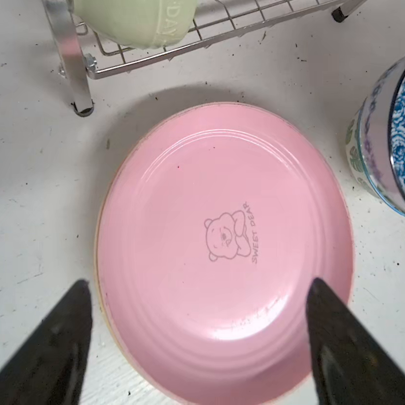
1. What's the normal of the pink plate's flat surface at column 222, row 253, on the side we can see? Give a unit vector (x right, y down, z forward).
x=0.25, y=0.00, z=-0.97
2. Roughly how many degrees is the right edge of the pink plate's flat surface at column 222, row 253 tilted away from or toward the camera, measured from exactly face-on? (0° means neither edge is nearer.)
18° away.
